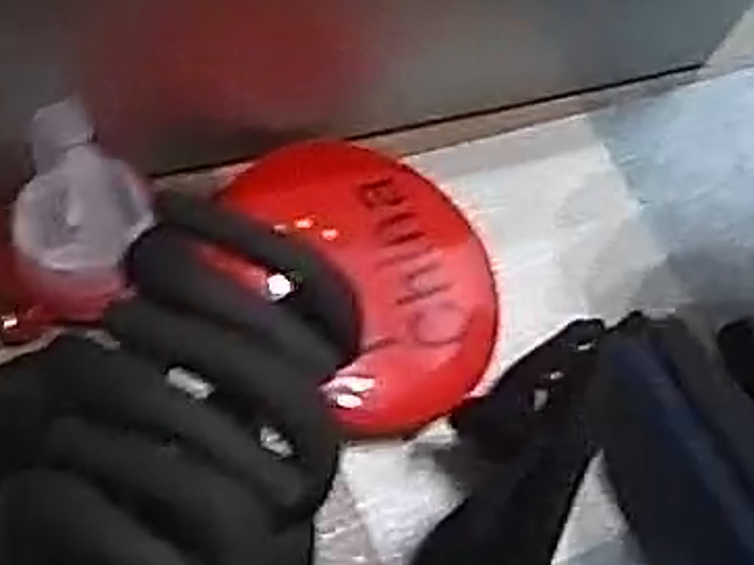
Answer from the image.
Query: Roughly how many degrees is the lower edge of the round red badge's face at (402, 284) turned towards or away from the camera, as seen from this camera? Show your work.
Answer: Normal (right, down, forward): (0.43, -0.42, -0.80)
Result: 28 deg towards
